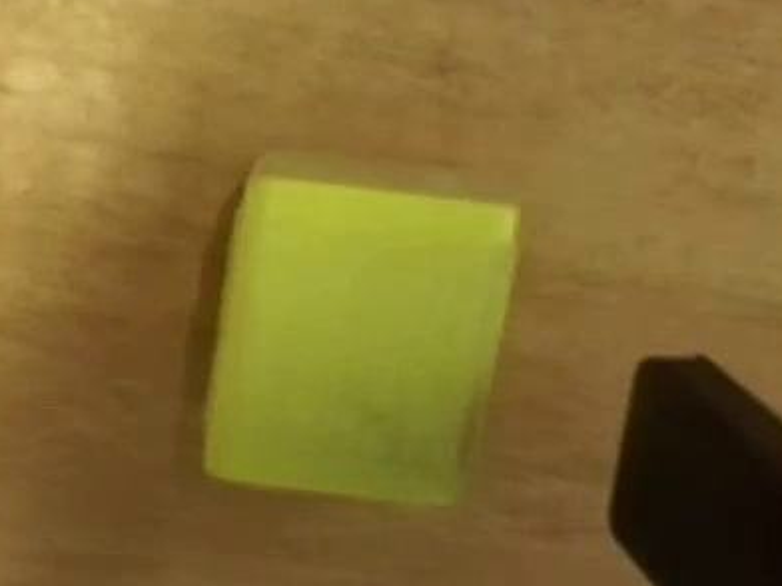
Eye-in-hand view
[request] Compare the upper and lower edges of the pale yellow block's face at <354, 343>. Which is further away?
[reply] lower
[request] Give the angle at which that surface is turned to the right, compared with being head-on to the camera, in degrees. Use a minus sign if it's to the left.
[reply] 8
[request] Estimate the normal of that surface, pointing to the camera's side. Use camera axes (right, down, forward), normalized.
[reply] [0.16, 0.21, -0.96]
